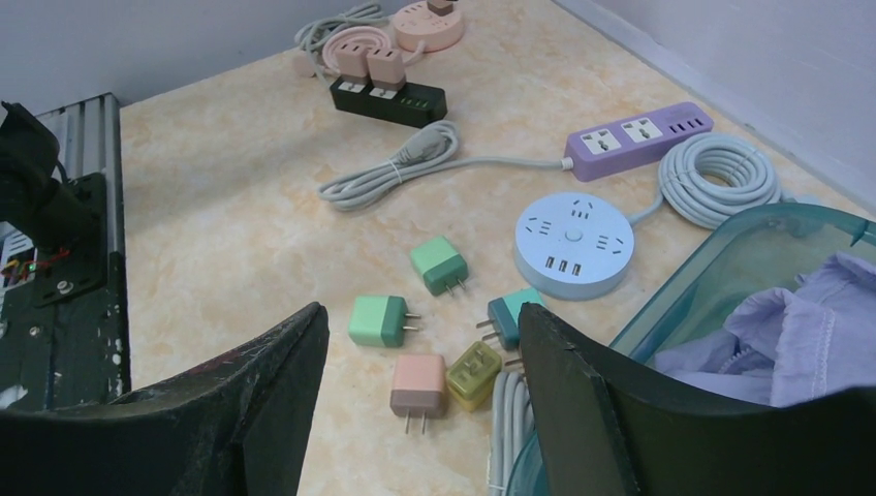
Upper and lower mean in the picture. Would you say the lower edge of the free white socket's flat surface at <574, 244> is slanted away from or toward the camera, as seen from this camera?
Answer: Toward the camera
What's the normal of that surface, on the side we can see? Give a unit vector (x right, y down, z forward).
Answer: [-0.11, -0.59, -0.80]
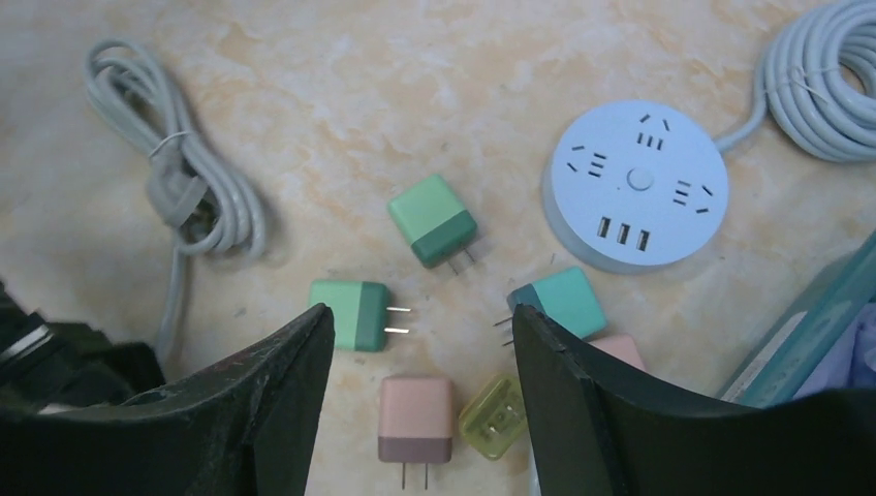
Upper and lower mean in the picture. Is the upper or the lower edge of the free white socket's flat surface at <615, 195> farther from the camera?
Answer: The upper edge
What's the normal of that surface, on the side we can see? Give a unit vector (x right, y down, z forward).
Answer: [-0.03, -0.22, -0.98]
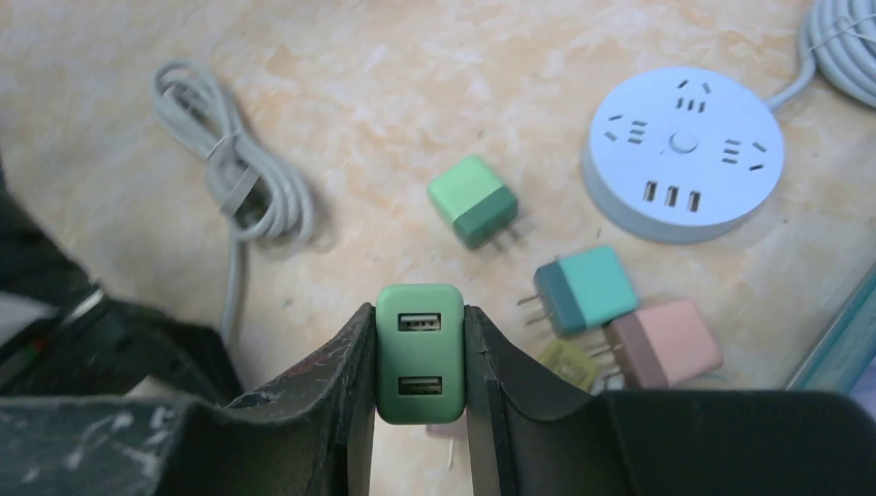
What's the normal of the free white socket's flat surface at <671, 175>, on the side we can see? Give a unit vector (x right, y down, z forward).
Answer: [-0.14, -0.31, -0.94]
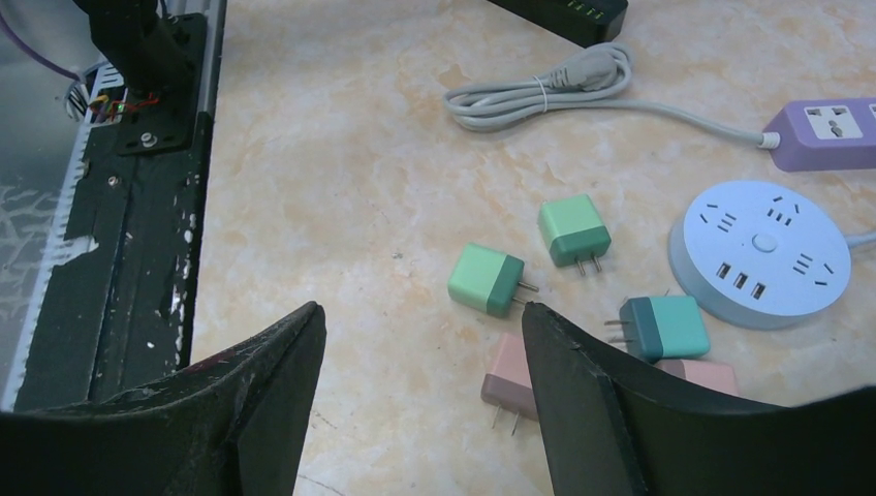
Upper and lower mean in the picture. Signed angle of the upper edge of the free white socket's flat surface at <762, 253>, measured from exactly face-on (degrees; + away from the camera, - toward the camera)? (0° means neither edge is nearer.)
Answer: 30
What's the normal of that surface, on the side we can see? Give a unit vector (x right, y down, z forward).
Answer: [-0.08, -0.45, -0.89]
